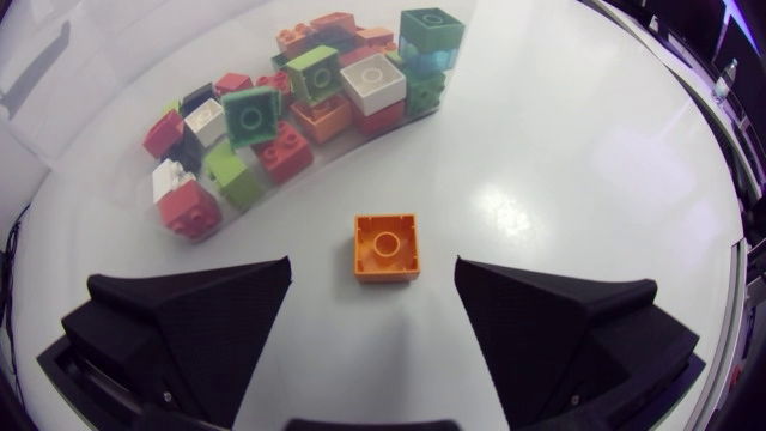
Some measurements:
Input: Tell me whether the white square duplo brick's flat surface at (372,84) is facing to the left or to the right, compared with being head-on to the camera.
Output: to the right
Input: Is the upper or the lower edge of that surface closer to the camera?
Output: the upper edge
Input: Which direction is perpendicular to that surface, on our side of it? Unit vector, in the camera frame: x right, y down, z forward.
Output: (0.56, 0.78, -0.29)
